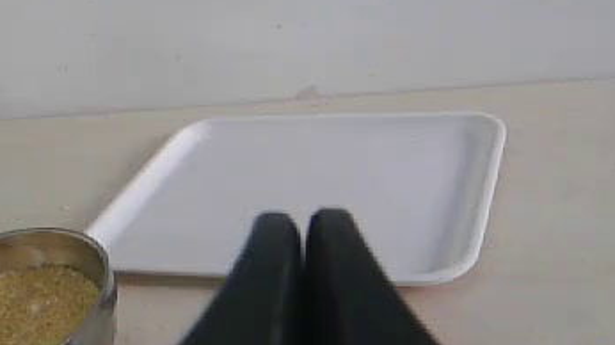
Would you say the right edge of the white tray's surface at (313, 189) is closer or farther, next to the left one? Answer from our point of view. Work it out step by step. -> Normal (right, down, forward): [-0.18, -0.86, -0.48]
Result: closer
